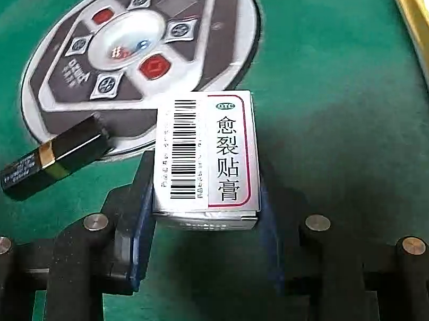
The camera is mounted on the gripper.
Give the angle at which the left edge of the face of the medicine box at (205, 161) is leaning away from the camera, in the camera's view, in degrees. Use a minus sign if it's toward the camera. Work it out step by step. Normal (right, down, forward): [-0.04, -0.34, -0.94]
Result: 4
